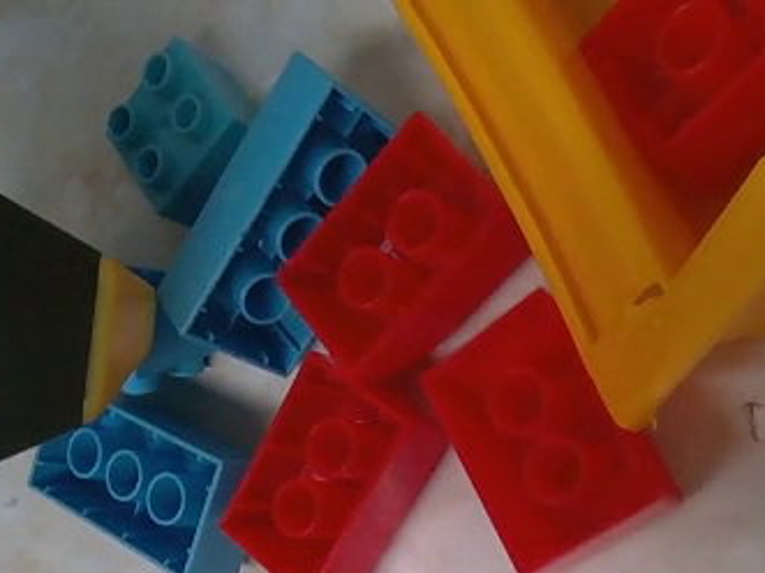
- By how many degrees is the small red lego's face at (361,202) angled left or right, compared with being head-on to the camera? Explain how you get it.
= Normal (right, down, forward): (-0.55, -0.27, -0.79)
Result: Left by 37°.
